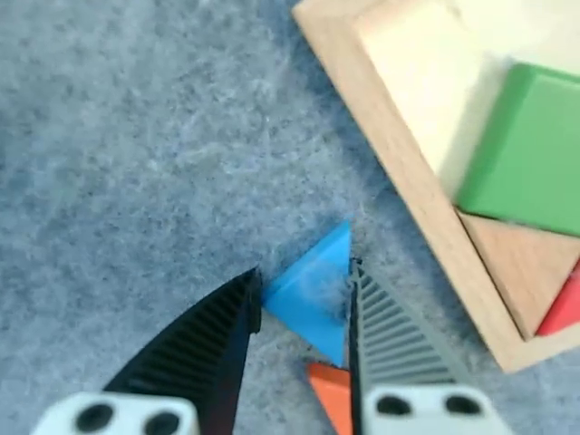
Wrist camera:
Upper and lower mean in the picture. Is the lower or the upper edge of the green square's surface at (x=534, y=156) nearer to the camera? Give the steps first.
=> Normal (right, down, forward): (0.00, 0.41, -0.91)
Result: the upper edge
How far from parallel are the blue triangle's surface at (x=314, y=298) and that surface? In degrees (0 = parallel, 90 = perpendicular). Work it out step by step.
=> Normal (right, down, forward): (-0.02, 0.36, -0.93)
Other normal: (0.00, 0.41, -0.91)
Result: 3°
